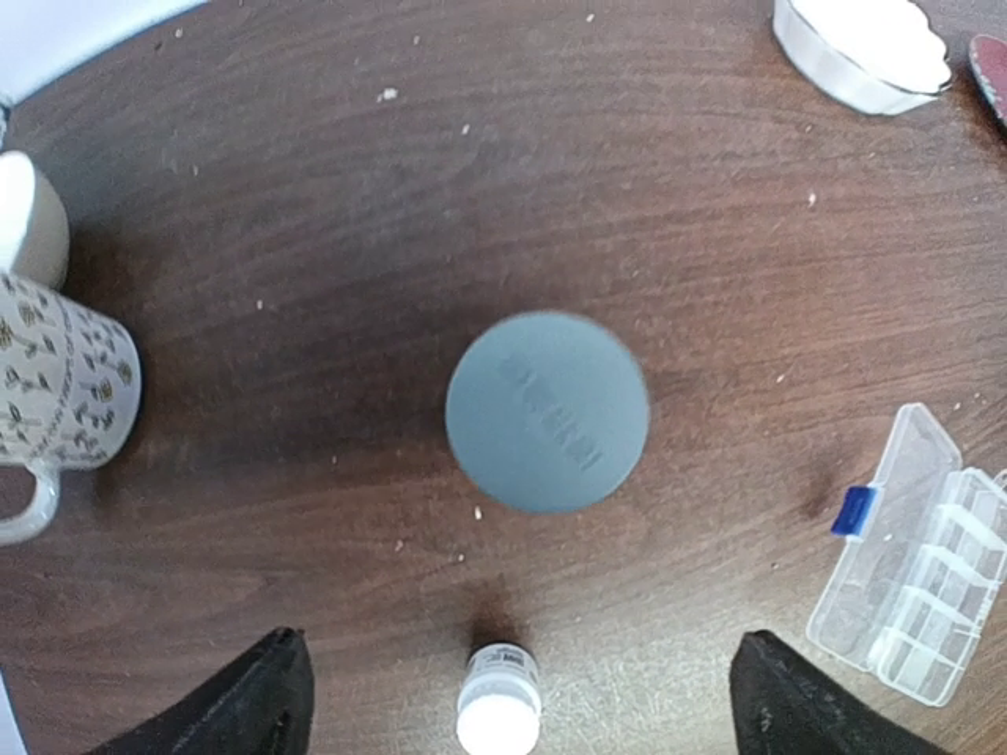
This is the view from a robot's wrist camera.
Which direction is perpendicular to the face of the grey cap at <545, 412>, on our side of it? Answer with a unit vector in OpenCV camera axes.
x=-0.03, y=-0.17, z=-0.99
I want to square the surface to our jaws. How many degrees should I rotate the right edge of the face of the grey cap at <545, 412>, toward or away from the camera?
0 degrees
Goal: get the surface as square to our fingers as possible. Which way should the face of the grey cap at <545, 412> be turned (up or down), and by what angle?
turn it 32 degrees down
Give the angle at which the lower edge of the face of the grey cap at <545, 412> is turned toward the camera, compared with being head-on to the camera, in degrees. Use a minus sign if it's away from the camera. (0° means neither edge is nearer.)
6
